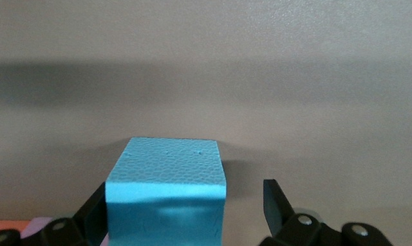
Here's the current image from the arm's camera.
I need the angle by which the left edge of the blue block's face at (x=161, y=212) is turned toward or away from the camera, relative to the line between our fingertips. 2 degrees toward
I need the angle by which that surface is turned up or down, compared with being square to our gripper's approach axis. 5 degrees down
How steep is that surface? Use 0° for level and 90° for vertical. 1 degree
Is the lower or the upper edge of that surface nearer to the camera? upper
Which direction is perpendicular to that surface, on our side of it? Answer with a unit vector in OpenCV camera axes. (0.03, 0.31, -0.95)
